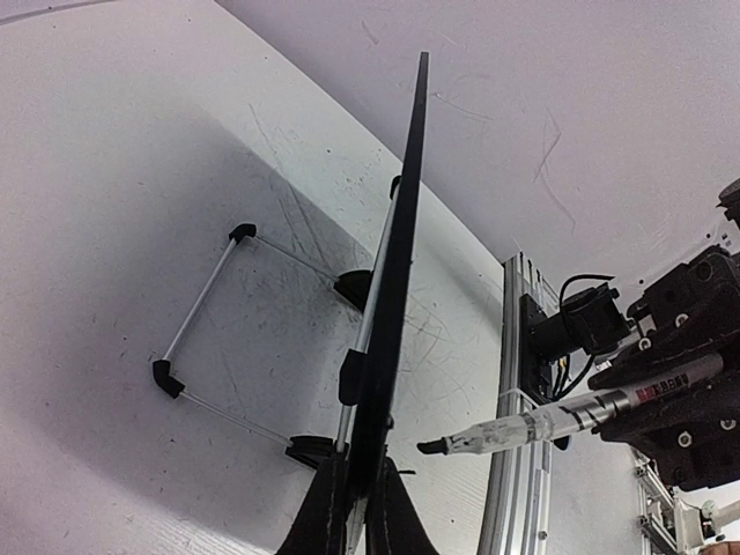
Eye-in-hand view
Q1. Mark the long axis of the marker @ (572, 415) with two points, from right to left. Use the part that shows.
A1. (722, 359) and (418, 451)

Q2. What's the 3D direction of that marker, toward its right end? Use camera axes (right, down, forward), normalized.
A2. x=0.99, y=-0.11, z=0.08

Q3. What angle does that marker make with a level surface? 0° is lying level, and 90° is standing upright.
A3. 39 degrees

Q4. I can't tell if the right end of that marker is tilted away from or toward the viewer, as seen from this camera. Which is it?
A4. away from the viewer

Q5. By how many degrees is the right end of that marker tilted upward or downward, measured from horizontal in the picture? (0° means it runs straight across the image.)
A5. upward by 17 degrees

